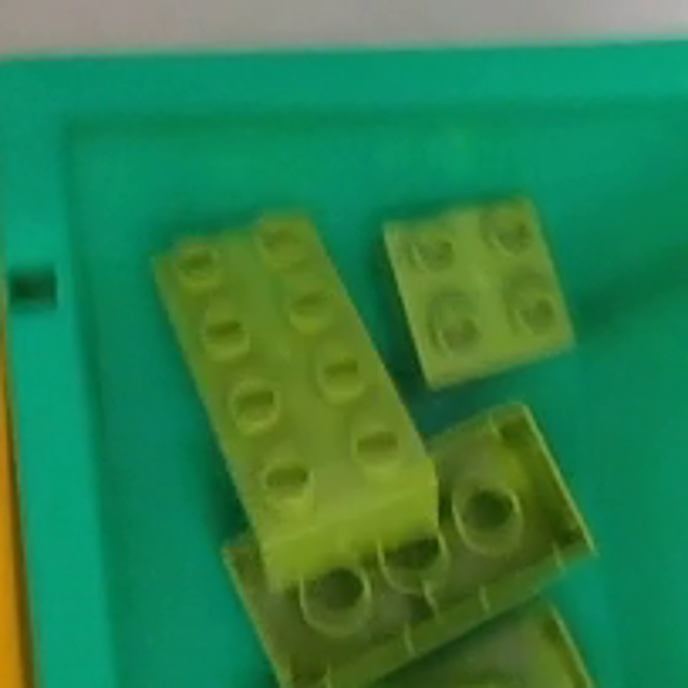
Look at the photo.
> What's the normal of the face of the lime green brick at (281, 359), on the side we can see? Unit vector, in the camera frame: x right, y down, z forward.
x=0.02, y=-0.38, z=-0.93
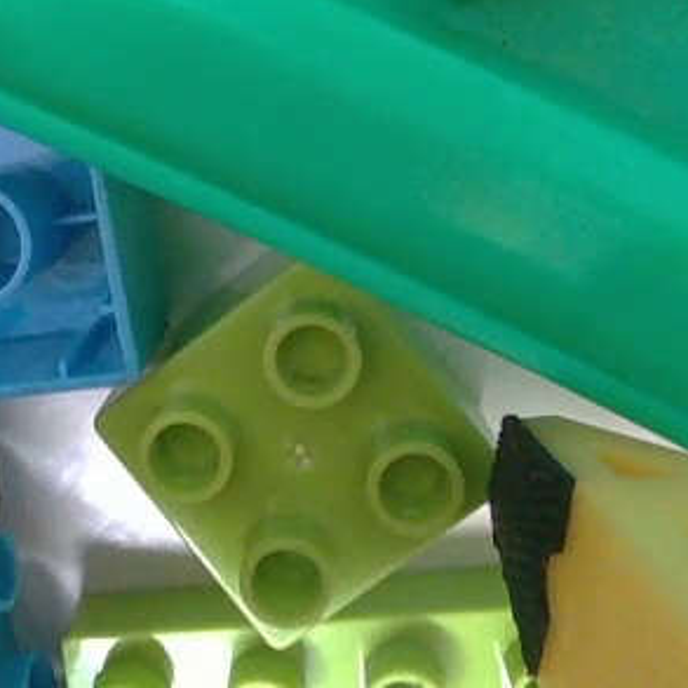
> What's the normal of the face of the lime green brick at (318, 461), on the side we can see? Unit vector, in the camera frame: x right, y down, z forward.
x=-0.01, y=0.33, z=-0.94
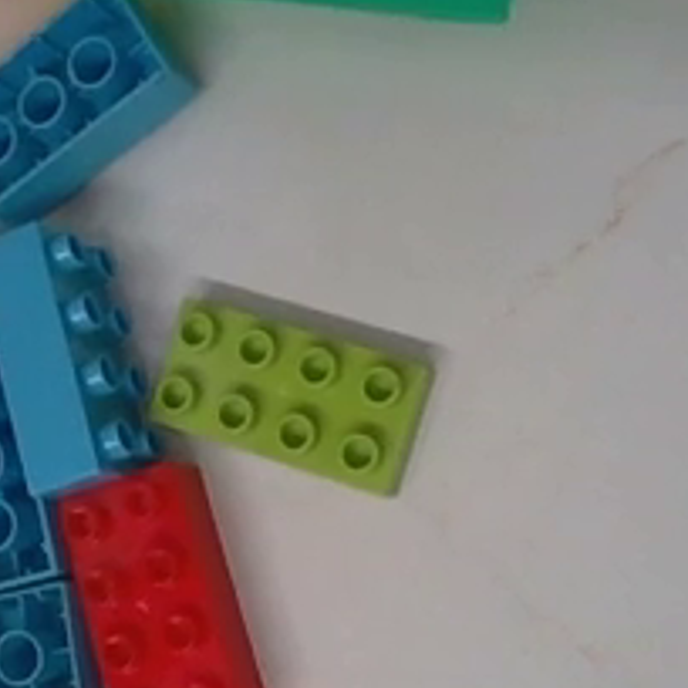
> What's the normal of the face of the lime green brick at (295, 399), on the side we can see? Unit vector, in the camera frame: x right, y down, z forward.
x=-0.29, y=-0.14, z=-0.95
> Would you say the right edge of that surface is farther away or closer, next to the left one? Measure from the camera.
closer
